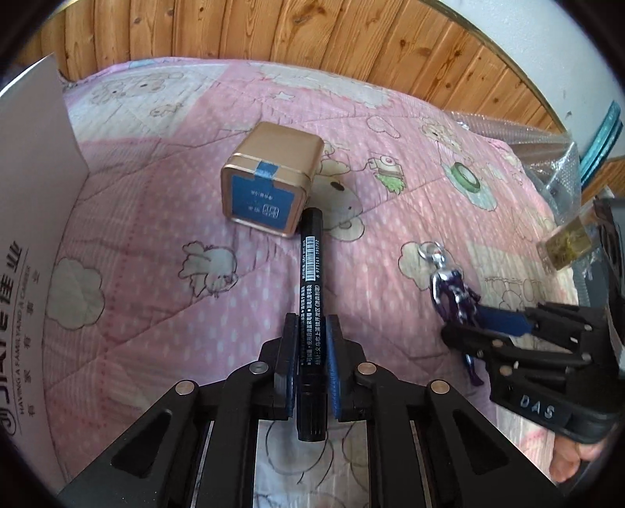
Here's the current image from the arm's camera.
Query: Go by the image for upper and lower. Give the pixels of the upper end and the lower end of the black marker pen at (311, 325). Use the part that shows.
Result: (310, 208) and (312, 441)
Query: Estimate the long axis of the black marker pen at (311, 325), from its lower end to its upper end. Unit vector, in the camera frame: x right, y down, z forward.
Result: x=-0.01, y=-0.82, z=0.57
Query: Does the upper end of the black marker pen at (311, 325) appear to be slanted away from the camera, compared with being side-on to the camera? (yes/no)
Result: yes
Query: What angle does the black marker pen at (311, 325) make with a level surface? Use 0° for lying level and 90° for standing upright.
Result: 5°
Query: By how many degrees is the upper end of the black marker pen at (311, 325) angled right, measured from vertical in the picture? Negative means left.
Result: 0
